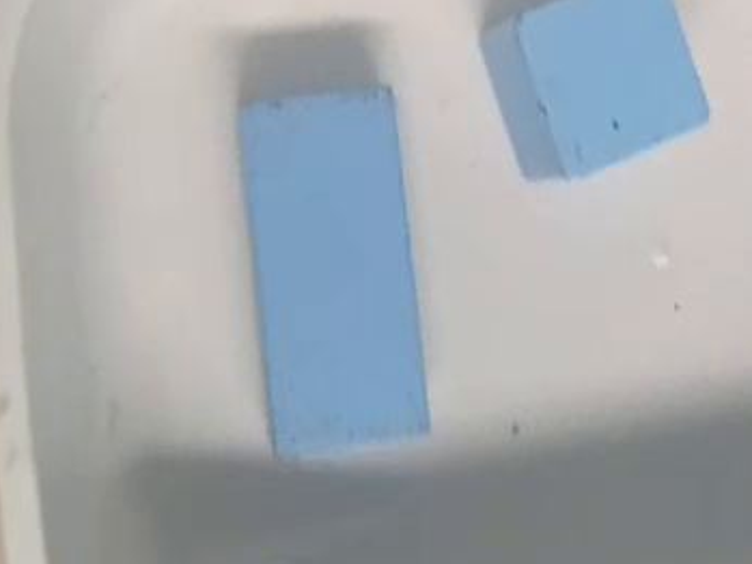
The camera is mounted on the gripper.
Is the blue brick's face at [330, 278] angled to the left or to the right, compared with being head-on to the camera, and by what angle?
Right by 2 degrees.

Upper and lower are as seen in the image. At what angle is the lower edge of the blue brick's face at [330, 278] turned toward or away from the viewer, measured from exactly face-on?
Away by 5 degrees.

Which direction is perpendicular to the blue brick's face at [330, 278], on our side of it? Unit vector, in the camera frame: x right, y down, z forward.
x=0.06, y=0.09, z=-0.99

